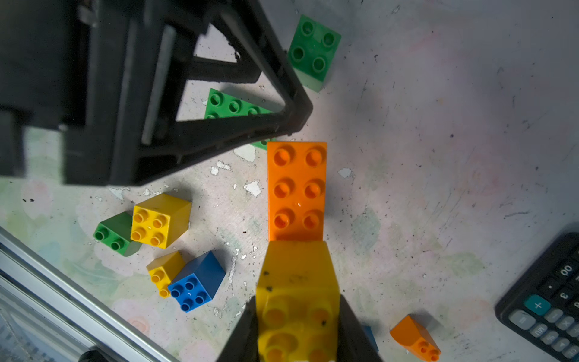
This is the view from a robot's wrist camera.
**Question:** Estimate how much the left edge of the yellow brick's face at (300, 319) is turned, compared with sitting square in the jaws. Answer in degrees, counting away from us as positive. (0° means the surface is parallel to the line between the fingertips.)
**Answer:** -3

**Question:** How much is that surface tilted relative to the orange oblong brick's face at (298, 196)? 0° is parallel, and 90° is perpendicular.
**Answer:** 5 deg

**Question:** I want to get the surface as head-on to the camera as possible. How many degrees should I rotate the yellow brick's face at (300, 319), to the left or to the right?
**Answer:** turn it 6 deg to the left

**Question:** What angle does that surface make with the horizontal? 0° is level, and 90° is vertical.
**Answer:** 10 deg

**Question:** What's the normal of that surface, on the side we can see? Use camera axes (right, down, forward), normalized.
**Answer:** [0.04, 0.05, -1.00]

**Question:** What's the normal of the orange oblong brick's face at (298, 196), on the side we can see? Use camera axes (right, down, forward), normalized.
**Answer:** [0.03, 0.14, -0.99]

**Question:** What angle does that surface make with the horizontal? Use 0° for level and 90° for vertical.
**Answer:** 5 deg

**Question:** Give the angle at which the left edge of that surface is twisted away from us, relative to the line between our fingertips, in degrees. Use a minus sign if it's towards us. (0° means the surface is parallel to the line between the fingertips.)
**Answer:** -3

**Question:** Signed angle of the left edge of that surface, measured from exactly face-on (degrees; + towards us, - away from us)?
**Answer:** 4

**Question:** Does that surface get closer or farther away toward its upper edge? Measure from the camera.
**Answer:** closer

